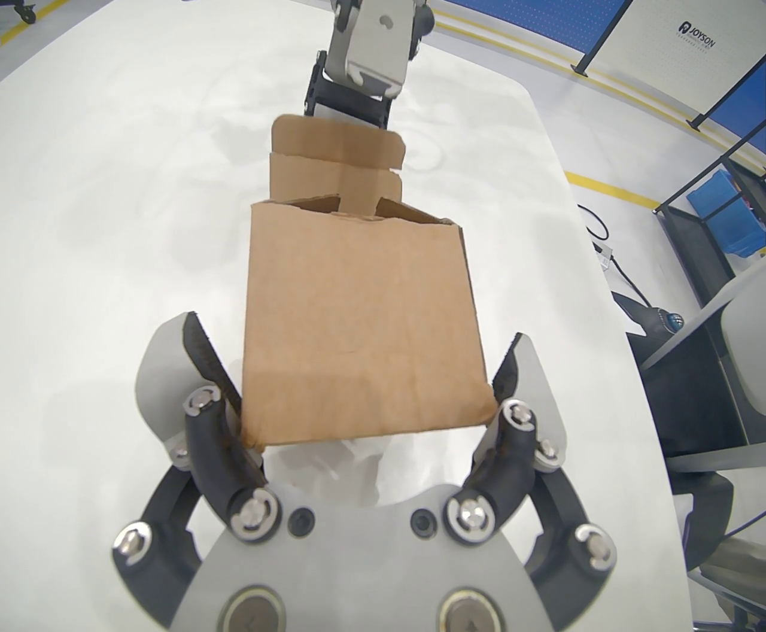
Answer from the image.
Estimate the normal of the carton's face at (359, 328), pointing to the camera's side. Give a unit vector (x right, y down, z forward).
[0.28, -0.45, -0.84]
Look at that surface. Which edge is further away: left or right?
The right edge
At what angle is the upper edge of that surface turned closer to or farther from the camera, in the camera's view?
Farther from the camera by 25°
